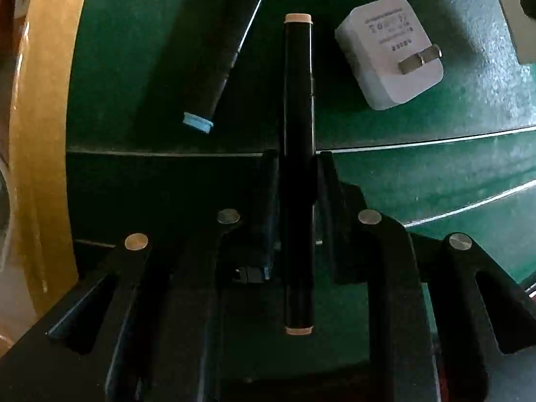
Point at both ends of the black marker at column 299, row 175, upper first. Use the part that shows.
column 299, row 13 and column 298, row 334
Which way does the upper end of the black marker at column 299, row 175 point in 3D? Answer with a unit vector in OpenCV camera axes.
(0.00, -0.99, -0.15)
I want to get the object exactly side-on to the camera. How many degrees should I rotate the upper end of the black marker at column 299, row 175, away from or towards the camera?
turn it 5 degrees away from the camera
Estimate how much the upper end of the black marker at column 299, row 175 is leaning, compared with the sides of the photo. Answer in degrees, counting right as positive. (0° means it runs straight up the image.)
0
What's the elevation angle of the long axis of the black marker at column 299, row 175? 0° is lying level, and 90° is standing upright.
0 degrees
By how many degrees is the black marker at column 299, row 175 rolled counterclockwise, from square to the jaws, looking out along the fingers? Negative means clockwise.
0
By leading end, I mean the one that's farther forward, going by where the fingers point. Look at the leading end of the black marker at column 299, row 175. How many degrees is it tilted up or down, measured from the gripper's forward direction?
62 degrees up
